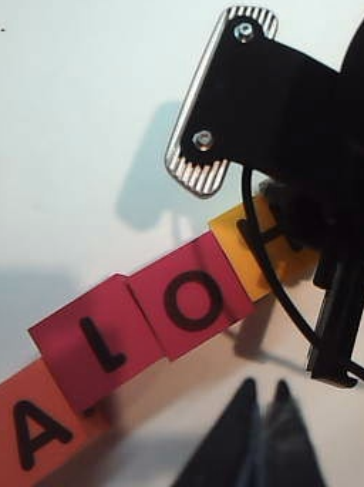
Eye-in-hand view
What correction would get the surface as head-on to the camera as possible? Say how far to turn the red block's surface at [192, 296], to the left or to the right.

Turn it 5 degrees to the right.

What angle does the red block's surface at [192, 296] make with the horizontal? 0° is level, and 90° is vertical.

1 degree.

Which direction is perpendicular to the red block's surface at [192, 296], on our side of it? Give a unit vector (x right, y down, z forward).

x=-0.10, y=-0.11, z=-0.99

